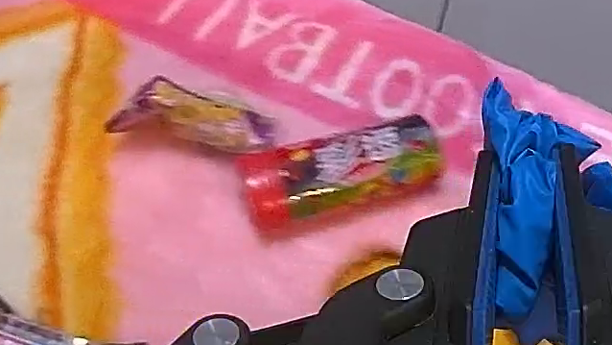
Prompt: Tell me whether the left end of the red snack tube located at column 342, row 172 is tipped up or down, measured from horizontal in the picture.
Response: down

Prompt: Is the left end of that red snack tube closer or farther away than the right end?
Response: closer

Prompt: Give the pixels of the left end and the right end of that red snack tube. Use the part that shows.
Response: column 244, row 196 and column 440, row 147

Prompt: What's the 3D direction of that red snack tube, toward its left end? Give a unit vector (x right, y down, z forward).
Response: x=-0.95, y=0.24, z=-0.23

